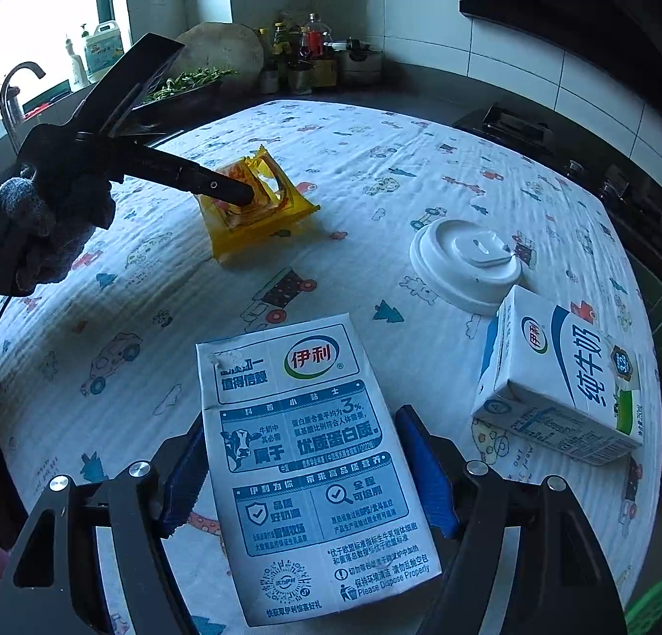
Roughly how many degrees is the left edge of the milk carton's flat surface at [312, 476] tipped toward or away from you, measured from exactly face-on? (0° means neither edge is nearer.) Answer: Toward me by 2 degrees.
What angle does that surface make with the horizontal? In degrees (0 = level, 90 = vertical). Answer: 4 degrees.
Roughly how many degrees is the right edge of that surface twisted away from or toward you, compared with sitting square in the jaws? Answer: 0 degrees.
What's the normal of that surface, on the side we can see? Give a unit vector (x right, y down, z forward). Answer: x=0.08, y=-0.62, z=-0.78
